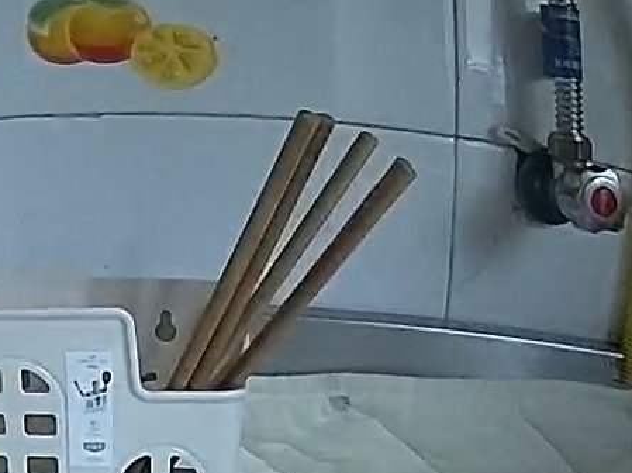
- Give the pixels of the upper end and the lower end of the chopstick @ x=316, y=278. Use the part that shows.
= x=410, y=163 and x=220, y=394
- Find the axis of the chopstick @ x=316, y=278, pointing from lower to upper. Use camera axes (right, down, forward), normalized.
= x=0.59, y=-0.74, z=-0.31
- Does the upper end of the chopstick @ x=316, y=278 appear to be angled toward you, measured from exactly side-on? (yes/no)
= yes
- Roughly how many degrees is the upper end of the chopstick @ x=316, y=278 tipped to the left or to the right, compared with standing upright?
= right by 34 deg
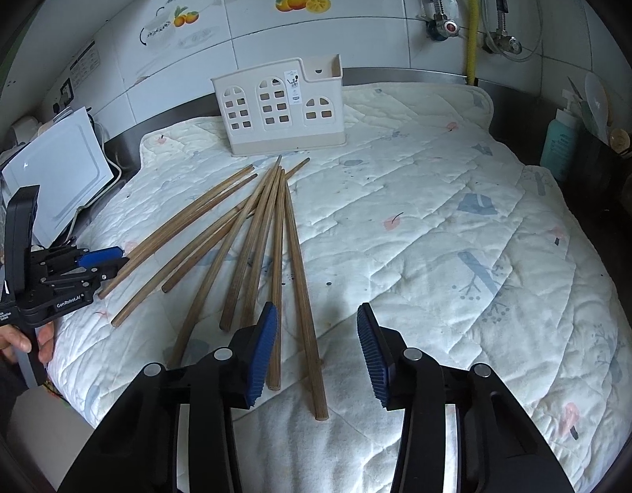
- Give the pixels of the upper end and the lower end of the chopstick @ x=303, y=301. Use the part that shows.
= x=285, y=180 and x=323, y=420
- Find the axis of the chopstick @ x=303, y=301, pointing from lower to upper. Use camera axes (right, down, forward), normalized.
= x=-0.16, y=-0.67, z=0.72
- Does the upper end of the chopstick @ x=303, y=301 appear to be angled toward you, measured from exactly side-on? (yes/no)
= no
